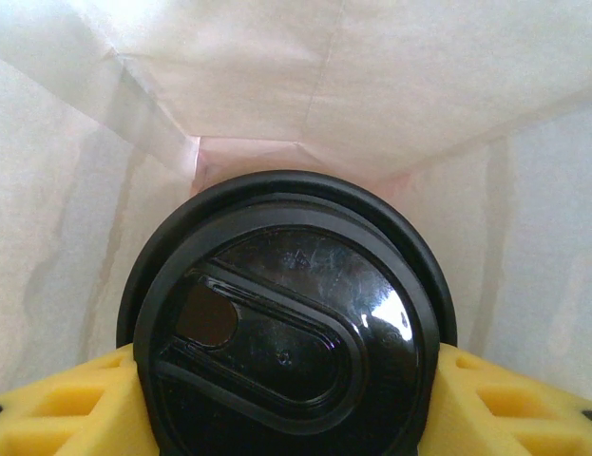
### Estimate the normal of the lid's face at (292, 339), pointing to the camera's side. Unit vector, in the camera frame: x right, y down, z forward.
[0.02, 0.00, -1.00]

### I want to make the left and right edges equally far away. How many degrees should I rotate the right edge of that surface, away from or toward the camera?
Turn it 1 degree toward the camera

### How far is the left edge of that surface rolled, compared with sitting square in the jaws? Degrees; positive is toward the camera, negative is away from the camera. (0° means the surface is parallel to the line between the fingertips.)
1

